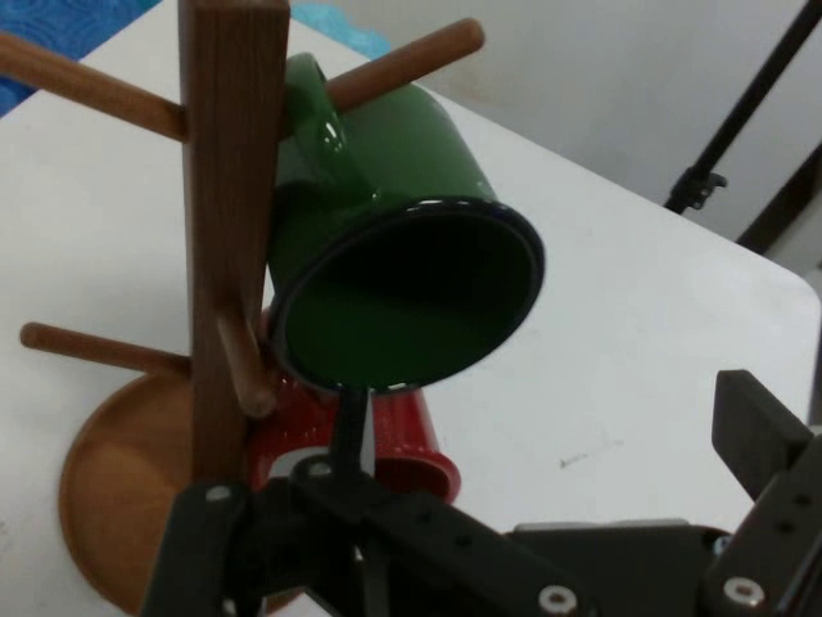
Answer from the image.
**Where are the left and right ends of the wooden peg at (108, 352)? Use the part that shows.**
(20, 333) and (190, 369)

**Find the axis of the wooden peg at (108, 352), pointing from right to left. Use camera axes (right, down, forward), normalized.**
x=-0.73, y=-0.25, z=-0.64

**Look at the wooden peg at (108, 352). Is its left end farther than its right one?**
Nope

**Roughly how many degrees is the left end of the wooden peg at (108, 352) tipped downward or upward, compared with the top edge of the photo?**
12 deg up

